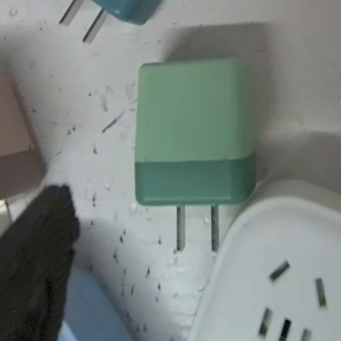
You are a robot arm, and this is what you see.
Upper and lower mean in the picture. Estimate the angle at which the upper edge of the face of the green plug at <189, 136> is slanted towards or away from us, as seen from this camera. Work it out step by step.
Normal (right, down, forward): x=-0.27, y=0.14, z=-0.95
Result: 6° towards
